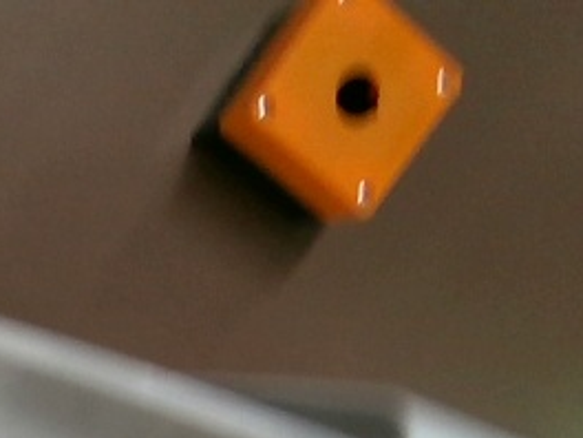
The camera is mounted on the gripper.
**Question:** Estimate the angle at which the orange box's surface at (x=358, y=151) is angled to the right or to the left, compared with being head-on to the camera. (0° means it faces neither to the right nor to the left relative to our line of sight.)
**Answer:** 32 degrees to the right

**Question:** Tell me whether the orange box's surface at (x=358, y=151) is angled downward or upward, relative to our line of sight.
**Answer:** Upward

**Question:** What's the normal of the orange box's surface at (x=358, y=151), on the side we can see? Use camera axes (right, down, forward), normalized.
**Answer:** x=0.48, y=-0.08, z=-0.87

